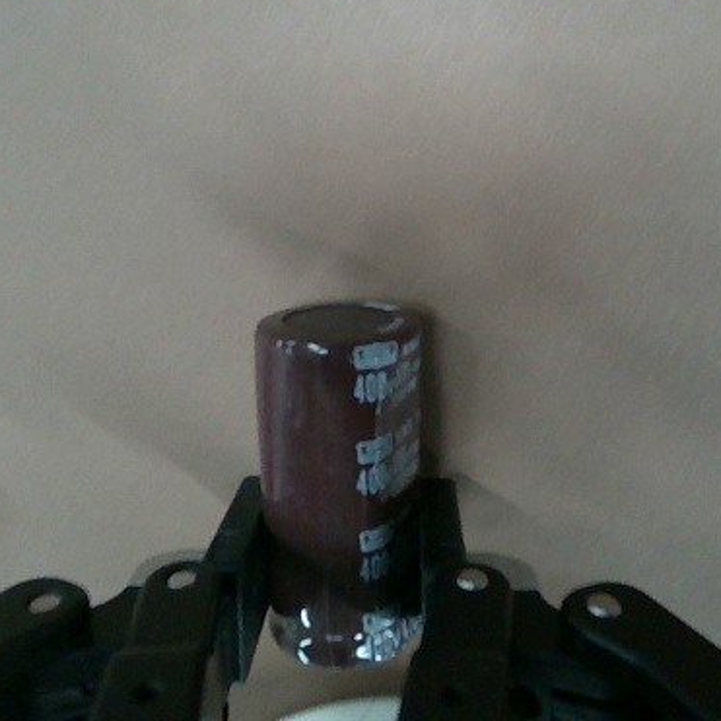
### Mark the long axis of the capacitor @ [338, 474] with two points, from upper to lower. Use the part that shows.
[336, 303] and [340, 665]

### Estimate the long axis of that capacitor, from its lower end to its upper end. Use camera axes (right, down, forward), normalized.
(-0.01, -0.97, -0.25)

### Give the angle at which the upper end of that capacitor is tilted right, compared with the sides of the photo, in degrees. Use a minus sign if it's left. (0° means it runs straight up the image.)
-1

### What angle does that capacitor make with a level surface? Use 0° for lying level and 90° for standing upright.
7°

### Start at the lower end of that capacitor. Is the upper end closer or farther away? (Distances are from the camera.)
Closer

